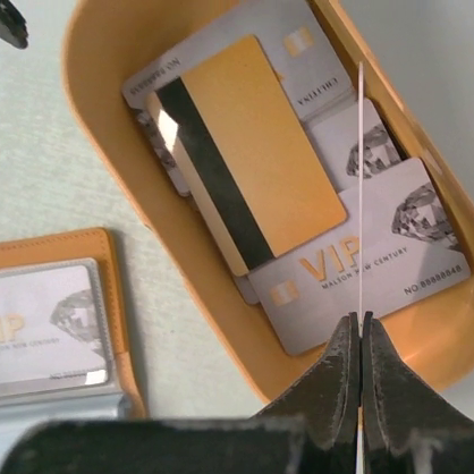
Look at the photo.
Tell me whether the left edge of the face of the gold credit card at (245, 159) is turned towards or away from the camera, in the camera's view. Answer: away
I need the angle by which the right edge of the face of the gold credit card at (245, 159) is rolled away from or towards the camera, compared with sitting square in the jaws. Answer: towards by 5 degrees
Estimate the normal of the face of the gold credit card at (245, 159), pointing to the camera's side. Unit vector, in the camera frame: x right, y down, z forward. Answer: x=-0.34, y=0.01, z=-0.94
